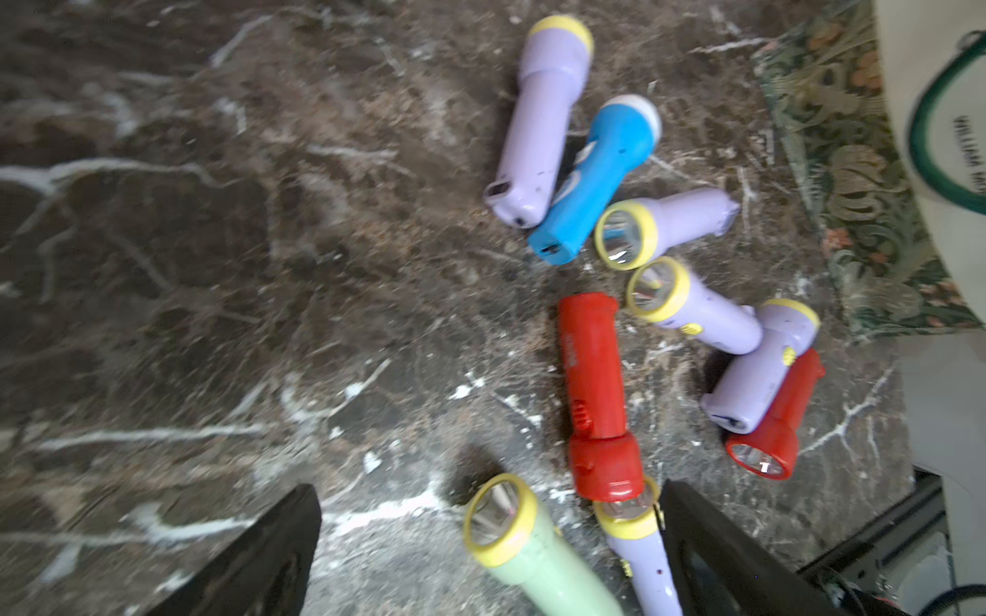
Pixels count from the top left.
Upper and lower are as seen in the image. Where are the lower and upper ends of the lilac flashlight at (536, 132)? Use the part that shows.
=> (510, 225) and (568, 15)
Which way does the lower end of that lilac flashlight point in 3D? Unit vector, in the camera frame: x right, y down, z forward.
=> x=-0.28, y=0.95, z=-0.13
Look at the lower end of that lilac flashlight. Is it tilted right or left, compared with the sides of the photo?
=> Left
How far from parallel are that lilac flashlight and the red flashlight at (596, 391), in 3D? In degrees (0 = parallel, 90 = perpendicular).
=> 22°
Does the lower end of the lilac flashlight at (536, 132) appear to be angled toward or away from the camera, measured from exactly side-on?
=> Toward the camera
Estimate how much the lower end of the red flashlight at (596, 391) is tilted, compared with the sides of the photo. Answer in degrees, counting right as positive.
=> 7
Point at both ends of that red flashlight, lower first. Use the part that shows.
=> (610, 502) and (585, 293)
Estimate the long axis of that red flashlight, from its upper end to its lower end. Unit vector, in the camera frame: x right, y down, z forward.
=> x=0.10, y=0.99, z=-0.11
